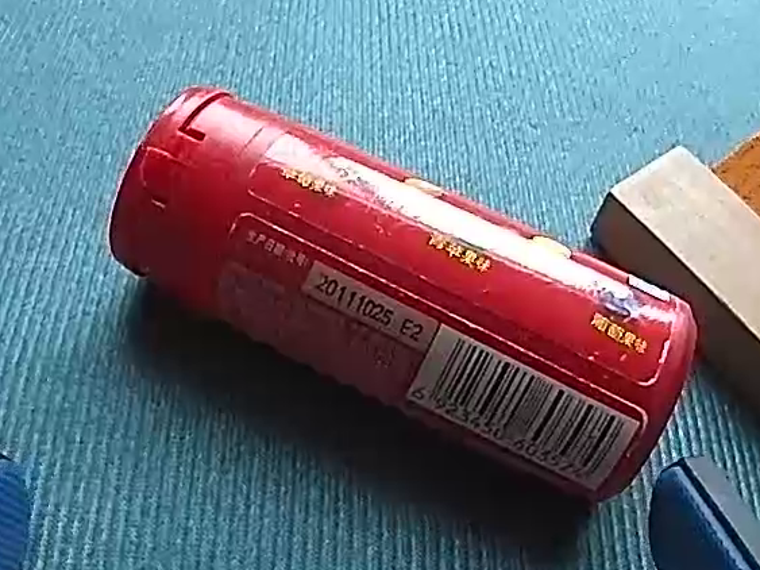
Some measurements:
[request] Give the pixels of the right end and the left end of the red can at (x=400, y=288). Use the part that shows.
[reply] (x=669, y=416) and (x=131, y=157)
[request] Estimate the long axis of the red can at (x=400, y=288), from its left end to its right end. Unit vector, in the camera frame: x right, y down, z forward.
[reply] x=0.89, y=0.43, z=-0.14
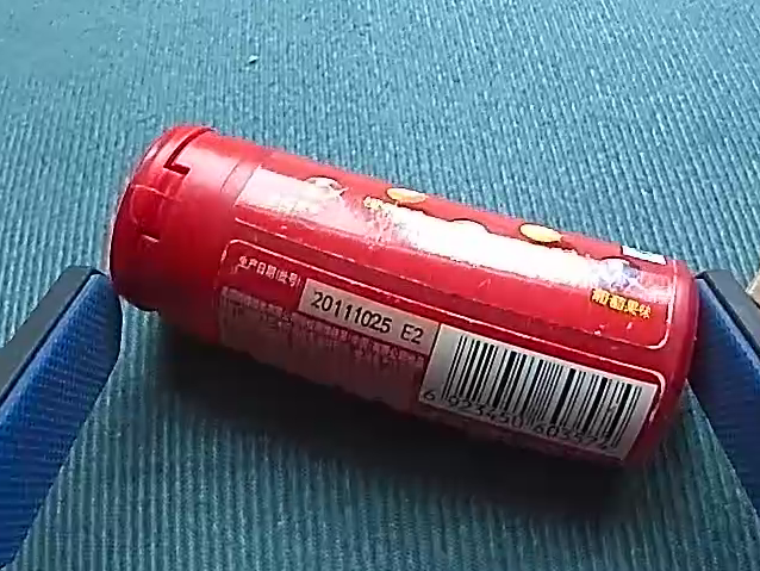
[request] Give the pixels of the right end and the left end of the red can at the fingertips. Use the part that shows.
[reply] (x=686, y=381) and (x=123, y=193)
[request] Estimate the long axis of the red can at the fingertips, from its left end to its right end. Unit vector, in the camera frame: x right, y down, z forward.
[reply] x=0.93, y=0.32, z=-0.15
